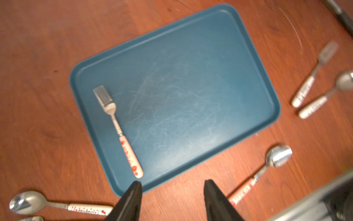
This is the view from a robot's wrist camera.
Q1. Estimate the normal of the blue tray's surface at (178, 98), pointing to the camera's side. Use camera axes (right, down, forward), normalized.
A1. (0.08, -0.09, -0.99)

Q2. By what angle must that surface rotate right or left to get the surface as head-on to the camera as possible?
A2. Turn it 6° left

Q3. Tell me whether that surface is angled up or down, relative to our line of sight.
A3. Up

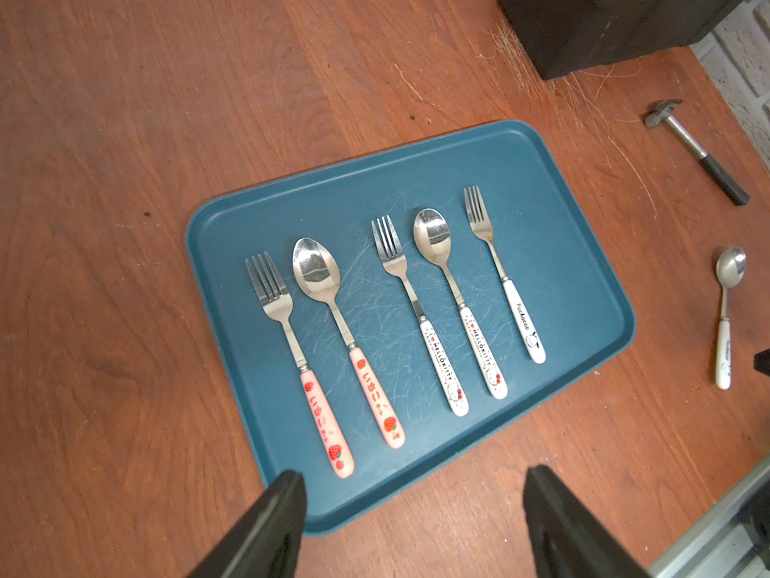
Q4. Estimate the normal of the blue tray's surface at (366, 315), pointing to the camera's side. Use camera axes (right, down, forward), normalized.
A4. (0.15, -0.26, -0.95)

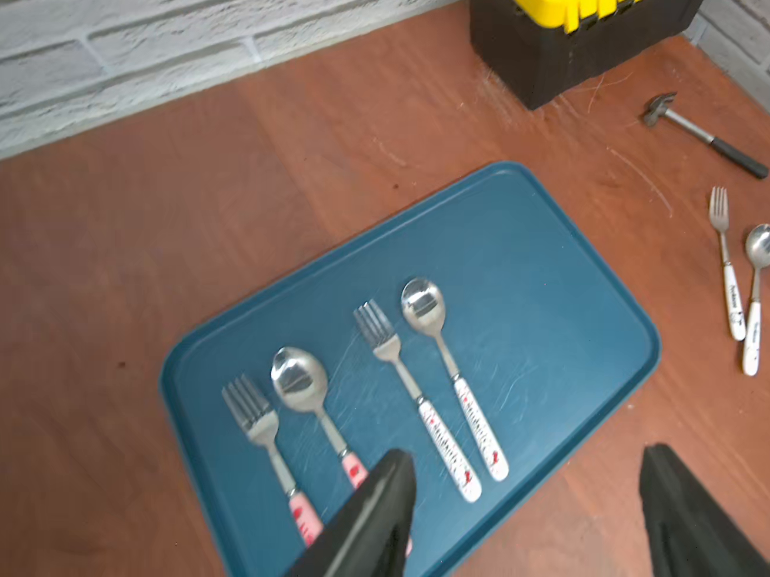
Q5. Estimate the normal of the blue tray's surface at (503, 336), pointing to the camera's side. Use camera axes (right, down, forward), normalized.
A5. (-0.16, -0.34, -0.93)

